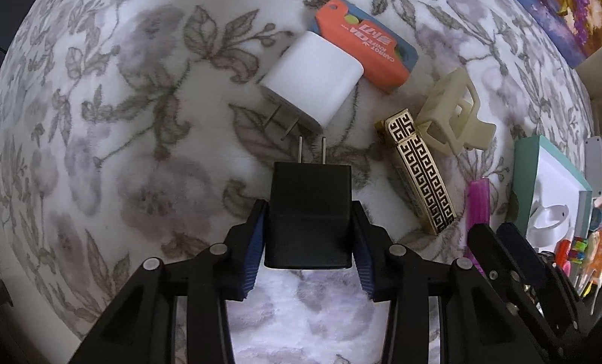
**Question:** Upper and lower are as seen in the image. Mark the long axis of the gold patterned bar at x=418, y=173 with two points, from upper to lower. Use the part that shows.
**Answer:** x=391, y=114 and x=441, y=233

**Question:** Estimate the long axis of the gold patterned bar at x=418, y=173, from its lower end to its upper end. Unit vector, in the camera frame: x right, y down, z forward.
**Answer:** x=-0.44, y=-0.90, z=-0.06

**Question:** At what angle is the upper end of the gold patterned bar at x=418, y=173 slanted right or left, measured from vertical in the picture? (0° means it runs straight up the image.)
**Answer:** Left by 23°.

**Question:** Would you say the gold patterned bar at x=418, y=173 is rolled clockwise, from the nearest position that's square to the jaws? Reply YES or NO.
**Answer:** NO

